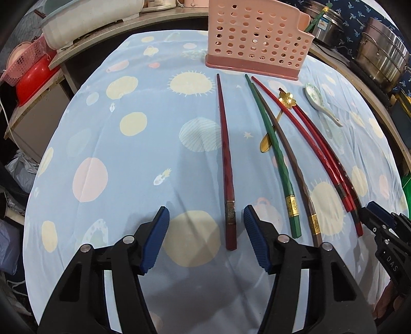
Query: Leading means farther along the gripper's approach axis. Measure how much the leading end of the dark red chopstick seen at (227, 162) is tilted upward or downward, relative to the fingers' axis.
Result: 46 degrees upward
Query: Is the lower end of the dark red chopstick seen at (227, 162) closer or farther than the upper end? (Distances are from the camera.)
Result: closer
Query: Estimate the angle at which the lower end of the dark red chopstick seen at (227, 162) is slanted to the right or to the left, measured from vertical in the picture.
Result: 4 degrees to the right
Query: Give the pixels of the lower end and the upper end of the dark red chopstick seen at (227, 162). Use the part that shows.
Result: (231, 250) and (217, 73)
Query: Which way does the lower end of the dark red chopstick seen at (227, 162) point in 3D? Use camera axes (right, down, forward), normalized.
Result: [0.00, 0.88, -0.47]
